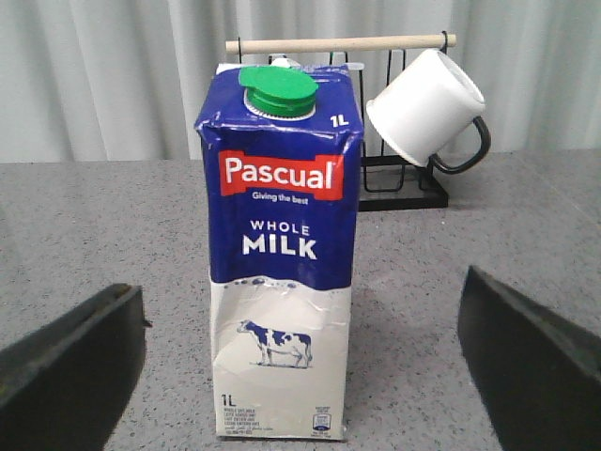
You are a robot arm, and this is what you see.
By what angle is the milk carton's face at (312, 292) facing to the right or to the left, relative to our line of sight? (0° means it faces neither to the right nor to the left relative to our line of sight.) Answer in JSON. {"direction": "left", "degrees": 4}
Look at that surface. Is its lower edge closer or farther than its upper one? farther
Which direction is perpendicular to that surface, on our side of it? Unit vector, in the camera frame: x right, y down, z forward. [-0.09, 0.43, -0.90]
